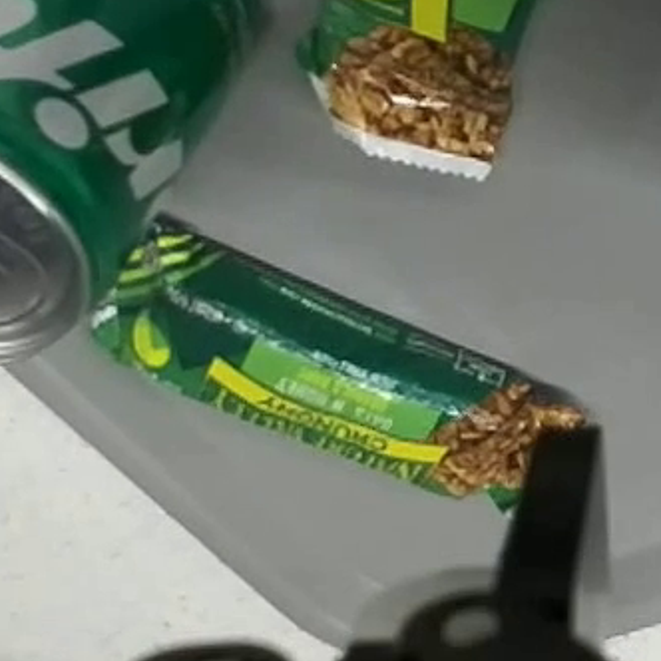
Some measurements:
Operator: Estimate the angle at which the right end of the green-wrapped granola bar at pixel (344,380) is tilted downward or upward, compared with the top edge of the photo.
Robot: 21 degrees downward
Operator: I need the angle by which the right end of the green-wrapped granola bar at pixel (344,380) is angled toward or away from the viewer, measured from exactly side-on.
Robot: 5 degrees away from the viewer
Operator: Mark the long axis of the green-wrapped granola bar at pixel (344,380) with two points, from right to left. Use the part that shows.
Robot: (566,464) and (105,289)
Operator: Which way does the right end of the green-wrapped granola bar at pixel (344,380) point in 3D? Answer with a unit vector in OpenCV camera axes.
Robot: (0.92, 0.37, 0.07)
